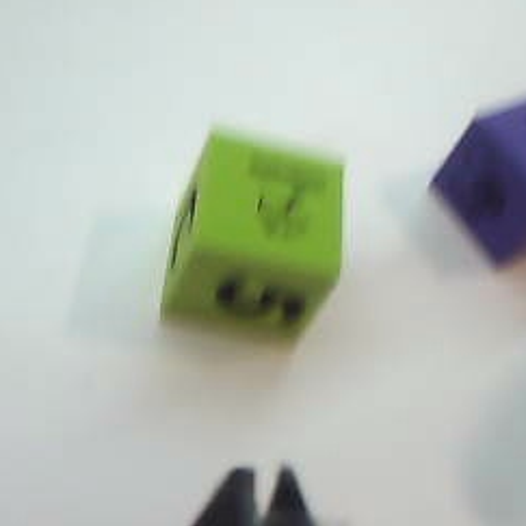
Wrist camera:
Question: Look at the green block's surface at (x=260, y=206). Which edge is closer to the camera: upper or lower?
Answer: lower

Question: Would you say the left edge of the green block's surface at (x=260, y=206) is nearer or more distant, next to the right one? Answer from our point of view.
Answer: nearer

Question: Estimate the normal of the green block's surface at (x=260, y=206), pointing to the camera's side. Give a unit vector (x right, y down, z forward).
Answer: [0.23, -0.54, -0.81]

